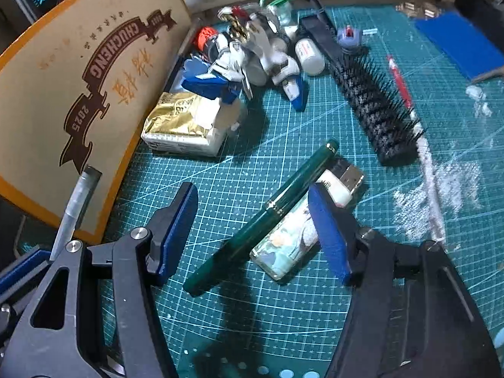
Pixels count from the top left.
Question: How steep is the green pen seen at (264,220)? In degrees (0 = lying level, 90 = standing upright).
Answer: 5 degrees

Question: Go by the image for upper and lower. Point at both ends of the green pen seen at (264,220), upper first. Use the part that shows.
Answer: (334,138) and (188,293)

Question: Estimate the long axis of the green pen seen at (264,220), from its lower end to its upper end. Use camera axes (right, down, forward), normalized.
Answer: x=0.68, y=-0.74, z=0.04

